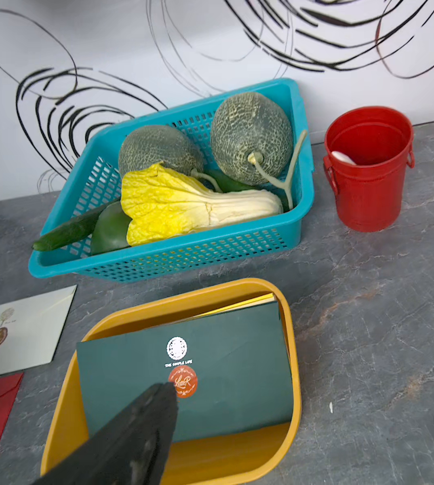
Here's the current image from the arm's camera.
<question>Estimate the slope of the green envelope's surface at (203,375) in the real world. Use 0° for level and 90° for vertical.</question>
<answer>30°.</answer>
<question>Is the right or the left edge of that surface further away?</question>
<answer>The left edge.</answer>
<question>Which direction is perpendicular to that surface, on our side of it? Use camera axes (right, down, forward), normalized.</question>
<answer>(-0.40, -0.04, -0.92)</answer>
